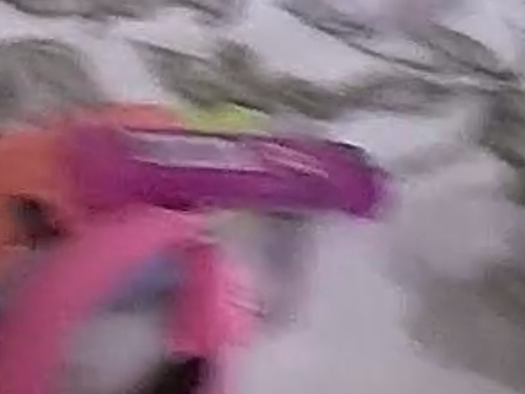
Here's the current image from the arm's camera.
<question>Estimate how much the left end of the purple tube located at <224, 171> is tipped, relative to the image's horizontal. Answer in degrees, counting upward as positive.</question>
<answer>3</answer>
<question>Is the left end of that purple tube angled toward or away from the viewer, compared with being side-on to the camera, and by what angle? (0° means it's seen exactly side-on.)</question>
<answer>toward by 39°</answer>
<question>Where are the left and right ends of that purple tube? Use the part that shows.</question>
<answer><62, 167> and <387, 181></answer>
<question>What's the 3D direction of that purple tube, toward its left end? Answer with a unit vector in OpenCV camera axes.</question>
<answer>x=-0.77, y=-0.03, z=-0.64</answer>
